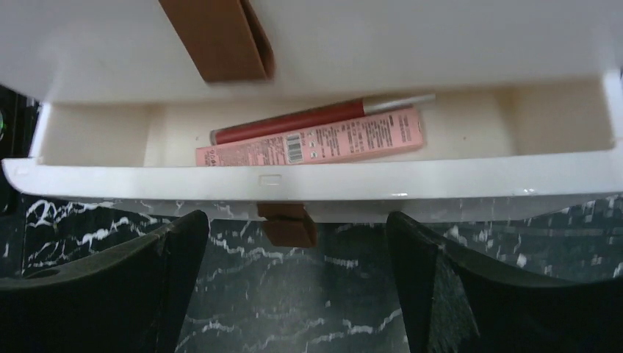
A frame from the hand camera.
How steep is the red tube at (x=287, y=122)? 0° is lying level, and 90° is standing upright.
2°

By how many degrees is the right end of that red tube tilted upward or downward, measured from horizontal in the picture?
up by 12°

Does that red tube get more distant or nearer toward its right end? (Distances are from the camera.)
nearer

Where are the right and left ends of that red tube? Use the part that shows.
(x=364, y=107) and (x=210, y=139)

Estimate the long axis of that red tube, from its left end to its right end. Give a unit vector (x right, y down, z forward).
(0.97, -0.16, -0.19)

